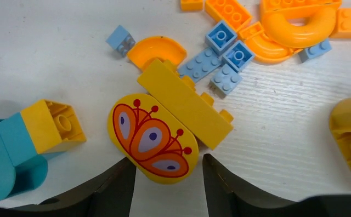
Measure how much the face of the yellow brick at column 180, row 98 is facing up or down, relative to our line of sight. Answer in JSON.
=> {"direction": "up", "degrees": 11}
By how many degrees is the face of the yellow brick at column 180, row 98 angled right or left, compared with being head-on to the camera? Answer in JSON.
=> {"direction": "left", "degrees": 3}
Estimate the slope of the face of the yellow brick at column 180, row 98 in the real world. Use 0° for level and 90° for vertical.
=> 3°
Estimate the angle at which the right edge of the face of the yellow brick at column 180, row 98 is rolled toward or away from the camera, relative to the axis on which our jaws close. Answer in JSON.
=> {"direction": "toward", "degrees": 4}
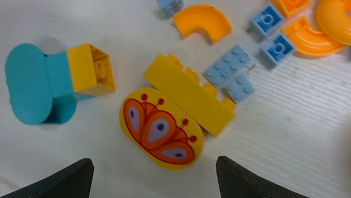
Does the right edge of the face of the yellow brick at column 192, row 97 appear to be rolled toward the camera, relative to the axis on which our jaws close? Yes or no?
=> Yes
